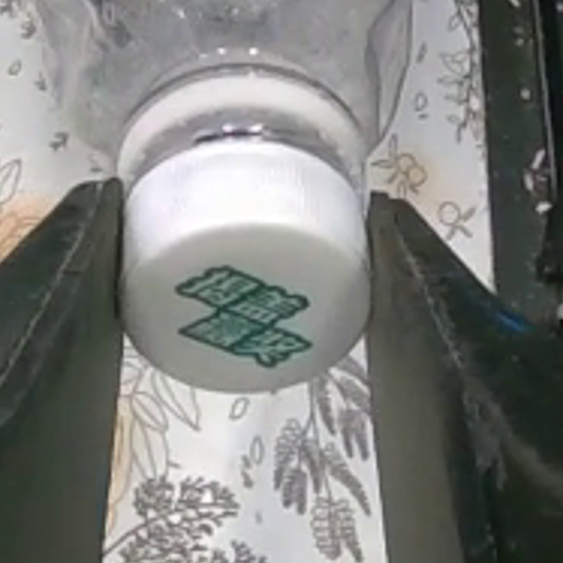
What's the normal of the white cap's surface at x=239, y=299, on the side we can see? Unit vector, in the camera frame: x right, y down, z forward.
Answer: x=0.04, y=0.69, z=-0.72
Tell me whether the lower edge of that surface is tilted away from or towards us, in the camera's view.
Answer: Away from us.
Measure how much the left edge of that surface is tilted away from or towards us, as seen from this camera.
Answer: 1° towards us.
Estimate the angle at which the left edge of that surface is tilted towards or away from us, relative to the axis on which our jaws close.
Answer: 2° towards us.
